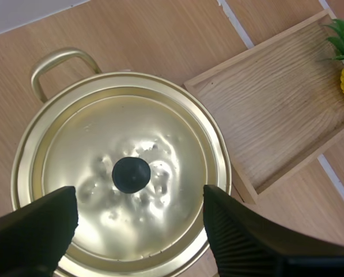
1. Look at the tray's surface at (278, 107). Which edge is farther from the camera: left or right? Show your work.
Normal (right, down, forward): (0.24, -0.15, -0.96)
Result: Right
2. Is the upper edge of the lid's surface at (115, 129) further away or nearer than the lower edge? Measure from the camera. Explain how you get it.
Normal (right, down, forward): (0.23, -0.15, -0.96)
Result: Further away
